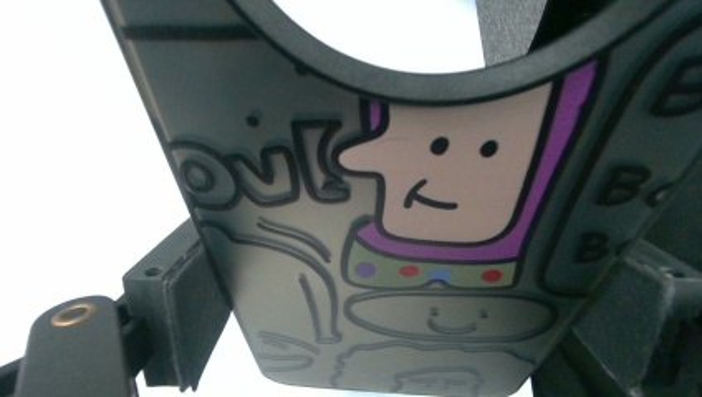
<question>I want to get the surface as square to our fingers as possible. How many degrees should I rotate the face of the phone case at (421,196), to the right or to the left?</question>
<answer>Turn it 4° right.</answer>
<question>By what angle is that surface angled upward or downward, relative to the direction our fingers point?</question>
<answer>23° down.</answer>
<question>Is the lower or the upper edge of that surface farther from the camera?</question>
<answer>Lower.</answer>
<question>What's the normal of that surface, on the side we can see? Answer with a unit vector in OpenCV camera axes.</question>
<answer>x=-0.07, y=0.64, z=-0.76</answer>
